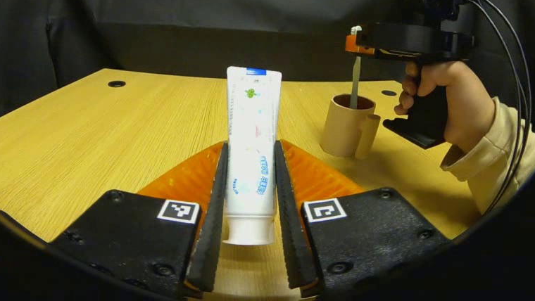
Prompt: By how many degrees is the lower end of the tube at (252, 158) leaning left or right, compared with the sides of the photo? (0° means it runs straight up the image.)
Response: 3° left

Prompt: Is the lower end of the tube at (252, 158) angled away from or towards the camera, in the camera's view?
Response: towards

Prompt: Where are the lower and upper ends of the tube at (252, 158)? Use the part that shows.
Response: (247, 245) and (255, 67)

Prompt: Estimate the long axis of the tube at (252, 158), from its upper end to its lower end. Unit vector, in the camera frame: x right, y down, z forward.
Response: (-0.01, 0.99, -0.17)

